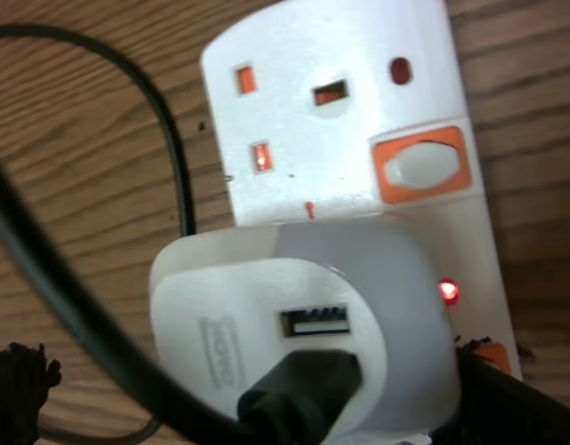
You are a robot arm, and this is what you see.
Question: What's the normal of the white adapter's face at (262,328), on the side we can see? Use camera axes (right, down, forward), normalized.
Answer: x=-0.35, y=0.10, z=-0.93

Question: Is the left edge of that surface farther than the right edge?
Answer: yep

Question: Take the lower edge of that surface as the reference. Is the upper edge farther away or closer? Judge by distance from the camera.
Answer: closer

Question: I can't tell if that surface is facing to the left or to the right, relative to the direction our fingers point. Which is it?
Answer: to the left

